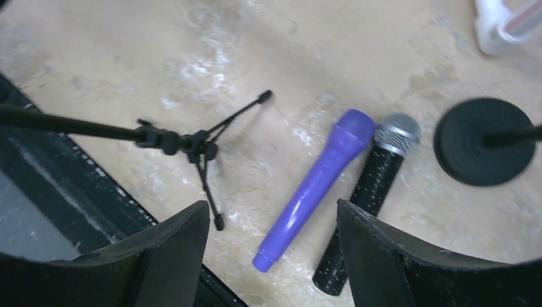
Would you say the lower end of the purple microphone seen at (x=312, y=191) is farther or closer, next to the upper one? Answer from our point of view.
farther
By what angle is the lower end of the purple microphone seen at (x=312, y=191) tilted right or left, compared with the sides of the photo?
left by 35°
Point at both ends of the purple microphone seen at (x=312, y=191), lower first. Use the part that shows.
(x=257, y=269) and (x=365, y=114)
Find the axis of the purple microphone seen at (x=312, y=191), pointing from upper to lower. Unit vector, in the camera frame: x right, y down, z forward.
[-0.54, 0.83, 0.14]
